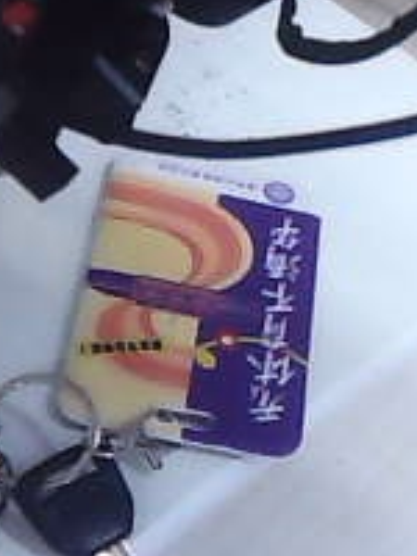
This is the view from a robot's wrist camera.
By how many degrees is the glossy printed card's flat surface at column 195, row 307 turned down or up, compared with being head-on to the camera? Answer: 40 degrees up
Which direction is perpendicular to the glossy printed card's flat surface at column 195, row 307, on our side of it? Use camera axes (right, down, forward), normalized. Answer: (0.17, -0.65, -0.74)
